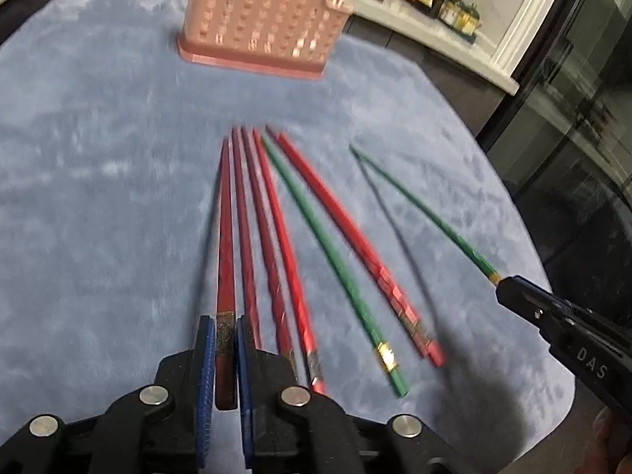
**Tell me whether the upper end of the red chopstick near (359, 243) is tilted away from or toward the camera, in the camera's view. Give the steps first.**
Ends: upper (269, 125); lower (438, 367)
Axis, lower to upper (right, down, forward): (-0.54, -0.78, 0.31)
Result: away from the camera

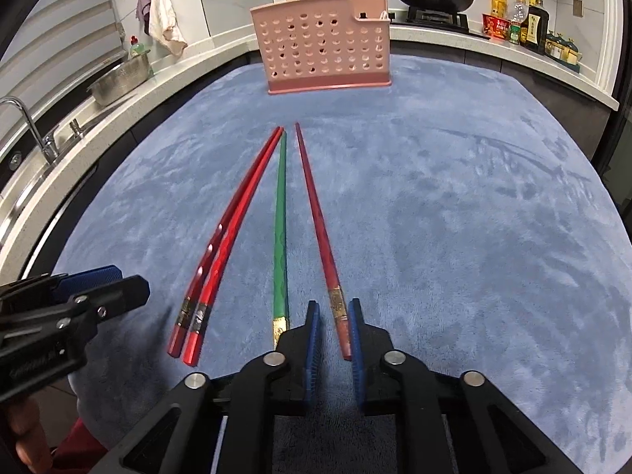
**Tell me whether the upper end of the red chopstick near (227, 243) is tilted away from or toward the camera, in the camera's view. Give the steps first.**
Ends: upper (282, 128); lower (188, 365)
Axis, lower to upper (right, down, forward): (0.15, -0.79, 0.59)
Result: away from the camera

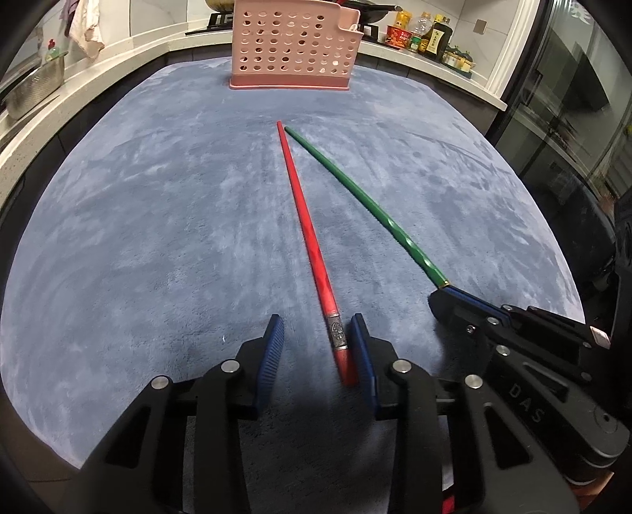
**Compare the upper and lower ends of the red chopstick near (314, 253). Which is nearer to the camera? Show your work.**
Ends: lower (350, 385); upper (278, 121)
Axis, upper to lower (right, down, forward): (0.23, 0.85, -0.48)
Result: the lower end

